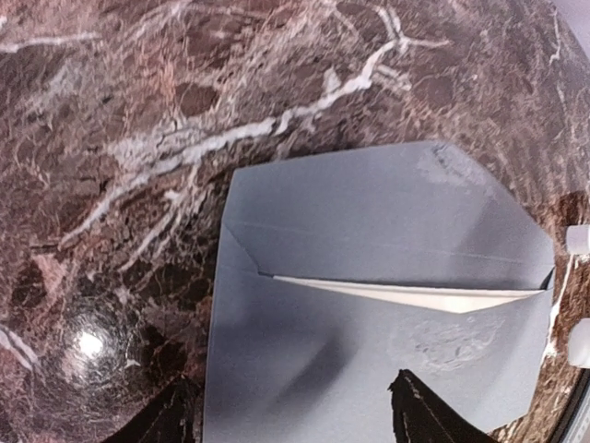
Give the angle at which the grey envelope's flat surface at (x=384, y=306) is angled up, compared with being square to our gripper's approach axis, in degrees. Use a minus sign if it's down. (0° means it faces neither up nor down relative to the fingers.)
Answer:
30
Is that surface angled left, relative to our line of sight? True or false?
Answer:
false
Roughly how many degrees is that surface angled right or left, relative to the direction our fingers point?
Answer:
right by 20 deg
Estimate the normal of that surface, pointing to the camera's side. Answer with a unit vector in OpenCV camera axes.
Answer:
(0.30, -0.11, -0.95)
